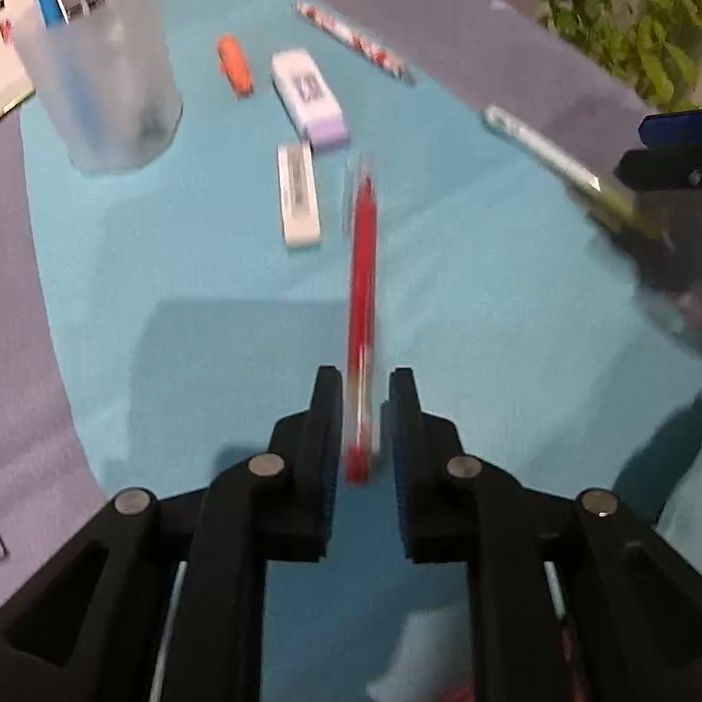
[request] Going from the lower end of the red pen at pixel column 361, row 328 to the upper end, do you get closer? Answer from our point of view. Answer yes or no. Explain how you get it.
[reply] Ends: upper column 365, row 172; lower column 358, row 483
Axis, lower to upper (right, down, forward): (0.03, -0.93, 0.36)
Result: No.
